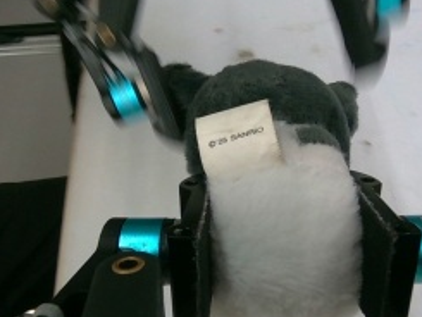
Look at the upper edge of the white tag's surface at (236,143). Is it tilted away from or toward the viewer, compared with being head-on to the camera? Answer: away
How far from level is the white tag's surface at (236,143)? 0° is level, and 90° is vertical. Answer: 22°
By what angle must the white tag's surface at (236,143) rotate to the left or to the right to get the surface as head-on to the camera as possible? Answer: turn it right by 14°
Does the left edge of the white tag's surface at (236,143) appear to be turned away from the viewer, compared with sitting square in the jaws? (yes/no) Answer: yes
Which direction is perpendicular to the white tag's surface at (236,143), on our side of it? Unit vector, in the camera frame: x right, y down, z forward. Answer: x=-0.29, y=-0.26, z=-0.92
